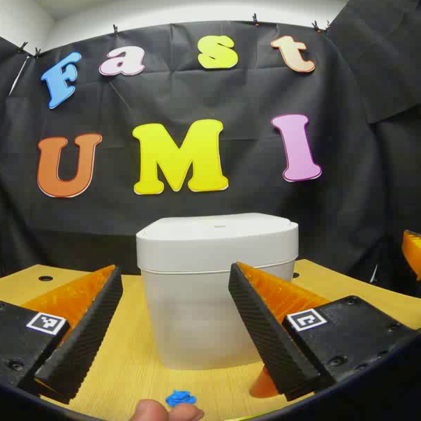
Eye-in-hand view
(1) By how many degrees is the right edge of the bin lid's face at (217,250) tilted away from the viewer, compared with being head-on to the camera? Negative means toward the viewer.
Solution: 7
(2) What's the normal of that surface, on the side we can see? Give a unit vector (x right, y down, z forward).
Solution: x=0.08, y=0.07, z=-0.99
